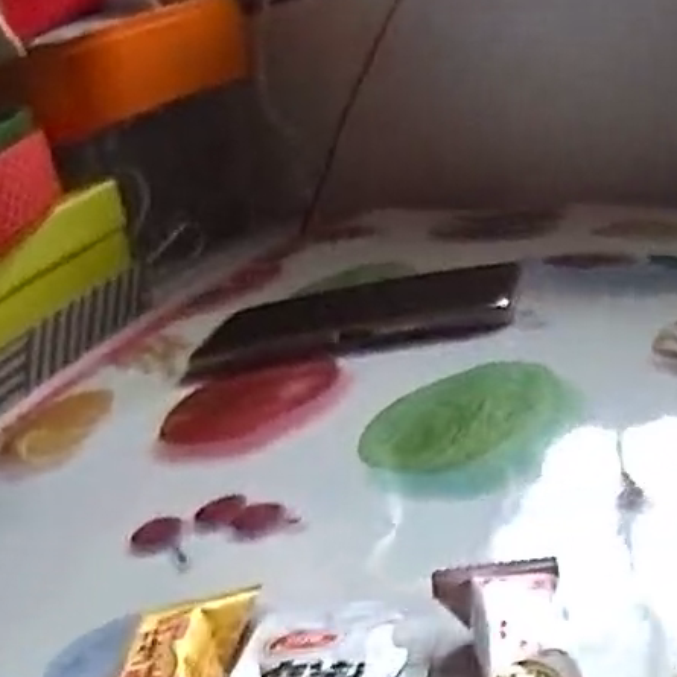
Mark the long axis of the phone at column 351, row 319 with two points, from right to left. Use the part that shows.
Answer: column 524, row 293 and column 181, row 358
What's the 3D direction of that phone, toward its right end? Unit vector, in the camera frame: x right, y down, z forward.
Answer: x=0.95, y=-0.16, z=-0.28
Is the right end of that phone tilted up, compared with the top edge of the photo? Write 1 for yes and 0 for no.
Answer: 1
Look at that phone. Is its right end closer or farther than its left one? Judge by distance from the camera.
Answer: closer
